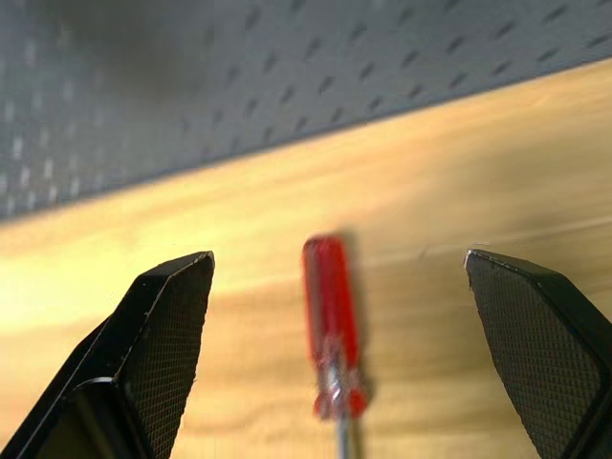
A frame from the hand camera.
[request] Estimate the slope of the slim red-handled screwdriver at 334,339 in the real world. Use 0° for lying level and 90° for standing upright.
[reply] 7°
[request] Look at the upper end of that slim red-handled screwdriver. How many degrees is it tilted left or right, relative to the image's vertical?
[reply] 6° left
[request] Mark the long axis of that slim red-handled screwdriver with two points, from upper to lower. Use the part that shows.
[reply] 322,235 and 346,458
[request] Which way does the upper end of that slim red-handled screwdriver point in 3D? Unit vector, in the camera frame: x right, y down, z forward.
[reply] x=-0.09, y=-0.91, z=0.39
